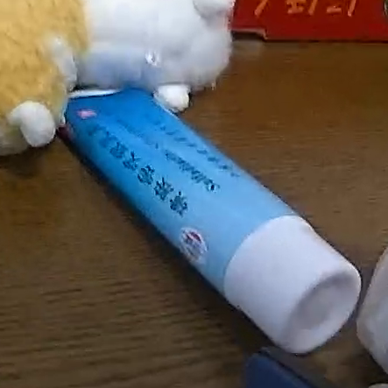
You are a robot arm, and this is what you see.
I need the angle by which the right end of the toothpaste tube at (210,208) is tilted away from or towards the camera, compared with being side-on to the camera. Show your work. Ends: right (338,331); left (77,89)
Axis, left to right (right, down, forward): x=0.50, y=0.46, z=-0.73
Result: Towards by 50 degrees
